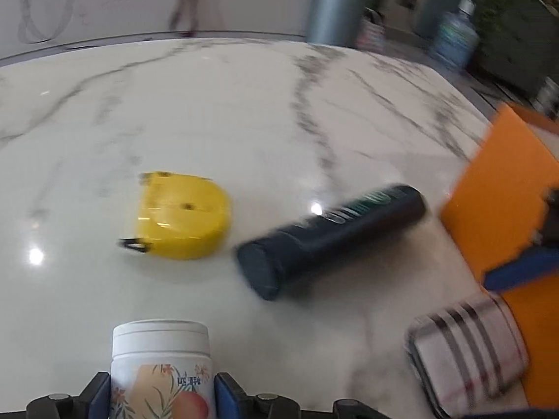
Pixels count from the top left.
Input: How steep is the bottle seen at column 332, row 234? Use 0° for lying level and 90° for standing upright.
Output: 1 deg
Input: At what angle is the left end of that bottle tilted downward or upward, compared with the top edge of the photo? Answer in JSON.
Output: {"direction": "down", "degrees": 25}
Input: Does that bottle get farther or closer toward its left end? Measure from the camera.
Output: closer
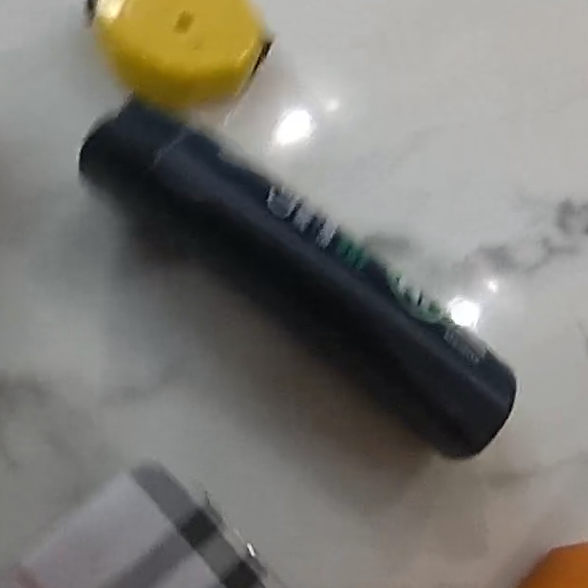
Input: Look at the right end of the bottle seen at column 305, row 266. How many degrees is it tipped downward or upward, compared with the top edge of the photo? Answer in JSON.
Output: {"direction": "down", "degrees": 38}
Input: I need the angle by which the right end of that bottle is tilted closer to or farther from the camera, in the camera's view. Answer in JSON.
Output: {"direction": "farther", "degrees": 2}
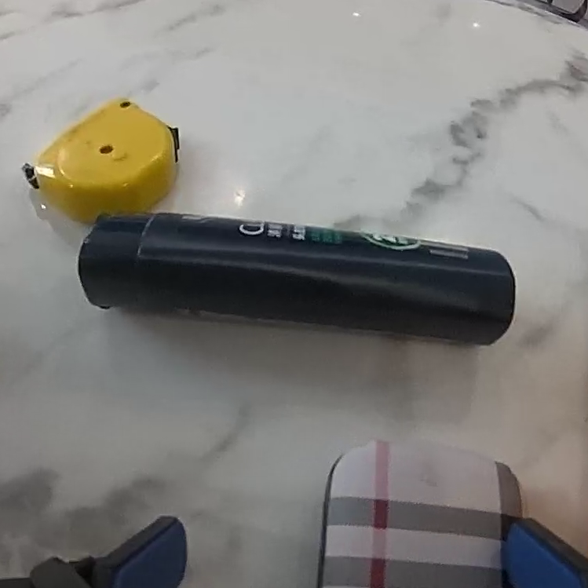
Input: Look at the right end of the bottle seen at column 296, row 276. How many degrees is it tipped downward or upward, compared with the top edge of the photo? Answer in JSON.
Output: {"direction": "down", "degrees": 5}
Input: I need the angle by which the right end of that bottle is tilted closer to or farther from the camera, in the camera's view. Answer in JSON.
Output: {"direction": "farther", "degrees": 3}
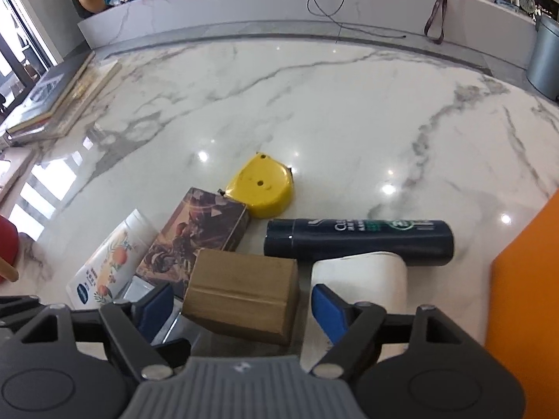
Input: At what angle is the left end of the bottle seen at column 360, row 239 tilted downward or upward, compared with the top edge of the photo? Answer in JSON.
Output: {"direction": "up", "degrees": 1}
